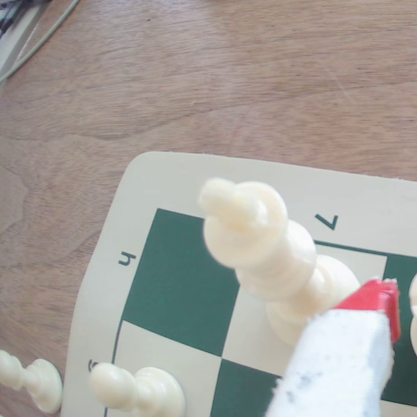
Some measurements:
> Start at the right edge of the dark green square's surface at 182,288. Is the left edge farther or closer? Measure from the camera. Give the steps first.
Normal (right, down, forward): (-0.42, -0.45, -0.79)
Result: farther
